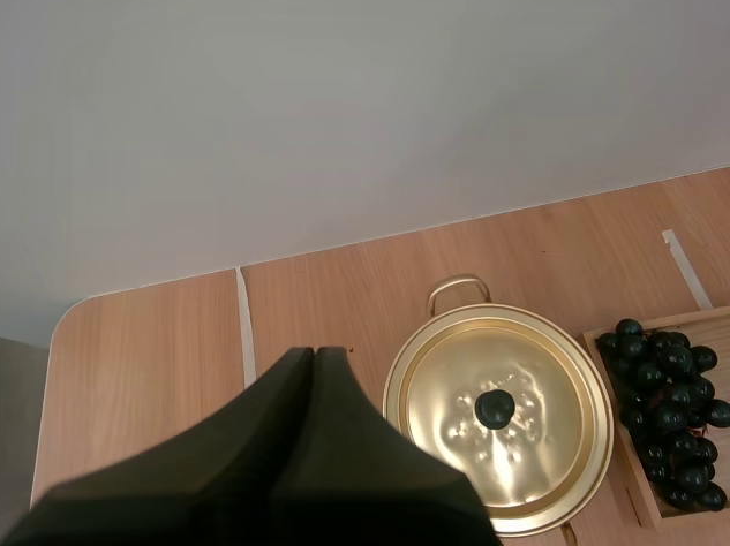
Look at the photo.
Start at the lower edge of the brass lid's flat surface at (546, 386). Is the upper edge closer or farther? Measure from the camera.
farther
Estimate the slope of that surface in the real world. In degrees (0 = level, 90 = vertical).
2 degrees
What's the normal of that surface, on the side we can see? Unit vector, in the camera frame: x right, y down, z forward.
(-0.15, -0.40, -0.90)
